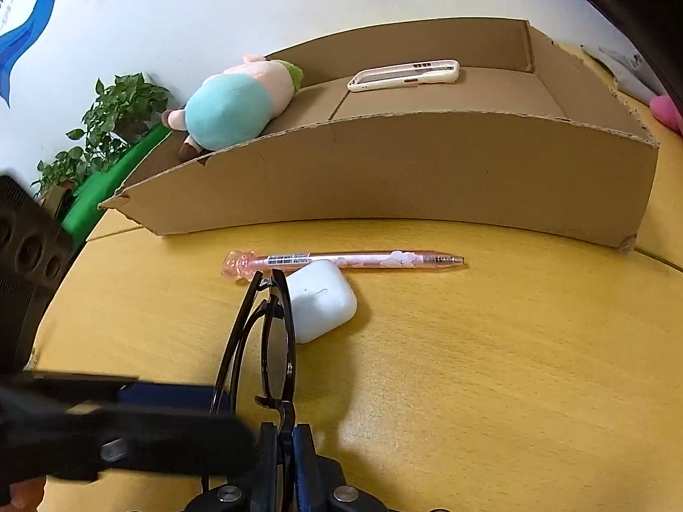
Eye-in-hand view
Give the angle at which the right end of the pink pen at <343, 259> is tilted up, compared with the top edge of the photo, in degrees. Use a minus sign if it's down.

1

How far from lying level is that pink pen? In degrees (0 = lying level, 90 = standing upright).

4 deg

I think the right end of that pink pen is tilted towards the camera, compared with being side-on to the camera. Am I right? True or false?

true

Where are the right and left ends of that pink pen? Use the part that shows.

<464, 262> and <221, 266>

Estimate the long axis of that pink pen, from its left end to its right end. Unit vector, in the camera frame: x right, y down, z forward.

(0.96, -0.03, -0.26)

